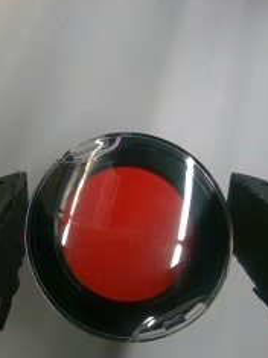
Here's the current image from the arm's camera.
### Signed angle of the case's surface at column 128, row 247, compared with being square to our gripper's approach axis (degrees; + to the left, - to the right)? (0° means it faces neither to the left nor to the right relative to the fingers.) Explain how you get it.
Normal (right, down, forward): [0.13, -0.24, -0.96]
Fingers: [-0.10, -0.31, 0.95]
Result: -2

